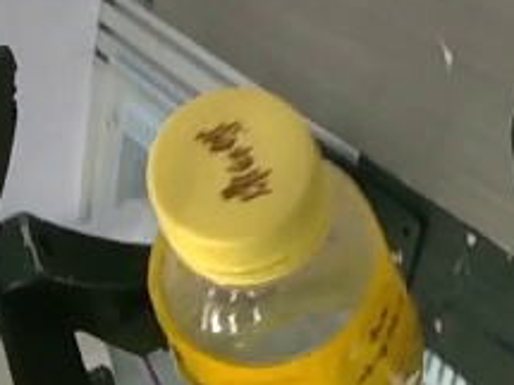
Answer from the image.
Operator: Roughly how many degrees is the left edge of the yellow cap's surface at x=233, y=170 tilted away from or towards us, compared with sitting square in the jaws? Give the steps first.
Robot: Normal (right, down, forward): (0.03, -0.02, -1.00)
Line between the fingertips: (1.00, 0.01, -0.02)
Result: 3° towards us
